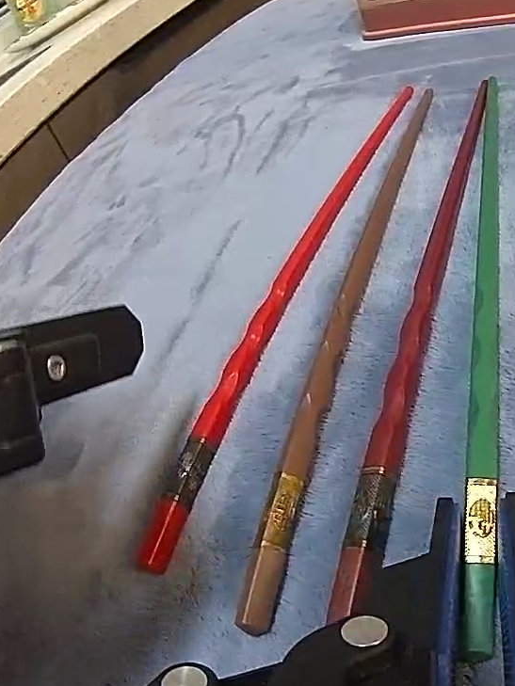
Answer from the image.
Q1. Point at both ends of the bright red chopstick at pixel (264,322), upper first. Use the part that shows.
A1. (411,87) and (147,572)

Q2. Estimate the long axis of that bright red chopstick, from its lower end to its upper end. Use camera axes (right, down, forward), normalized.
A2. x=0.42, y=-0.77, z=0.48

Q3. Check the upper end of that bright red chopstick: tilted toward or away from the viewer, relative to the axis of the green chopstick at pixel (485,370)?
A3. toward the viewer

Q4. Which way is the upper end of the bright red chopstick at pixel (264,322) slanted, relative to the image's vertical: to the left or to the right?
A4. to the right

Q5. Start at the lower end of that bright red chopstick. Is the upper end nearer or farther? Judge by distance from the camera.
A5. farther

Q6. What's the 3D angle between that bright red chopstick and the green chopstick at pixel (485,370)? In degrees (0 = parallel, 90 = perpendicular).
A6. 12°

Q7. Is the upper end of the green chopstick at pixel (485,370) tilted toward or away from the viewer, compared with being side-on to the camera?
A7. away from the viewer

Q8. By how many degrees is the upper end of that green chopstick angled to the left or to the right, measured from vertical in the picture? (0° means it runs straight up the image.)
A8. 1° to the right

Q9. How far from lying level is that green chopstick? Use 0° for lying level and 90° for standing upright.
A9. 2°

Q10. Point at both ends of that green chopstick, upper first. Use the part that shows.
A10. (491,77) and (478,663)

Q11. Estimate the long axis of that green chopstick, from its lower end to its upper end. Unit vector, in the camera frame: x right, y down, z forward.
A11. x=0.26, y=-0.75, z=0.61

